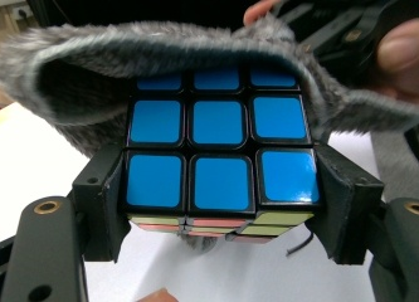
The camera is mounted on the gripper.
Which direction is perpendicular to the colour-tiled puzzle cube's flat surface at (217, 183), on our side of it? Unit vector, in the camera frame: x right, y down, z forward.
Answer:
x=0.01, y=-0.39, z=-0.92
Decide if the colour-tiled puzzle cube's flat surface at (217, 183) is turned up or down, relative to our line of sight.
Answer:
up
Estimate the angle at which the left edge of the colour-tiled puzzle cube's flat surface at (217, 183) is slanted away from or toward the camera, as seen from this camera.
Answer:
toward by 2 degrees
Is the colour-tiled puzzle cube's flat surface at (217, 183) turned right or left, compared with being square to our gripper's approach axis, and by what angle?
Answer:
left by 6 degrees
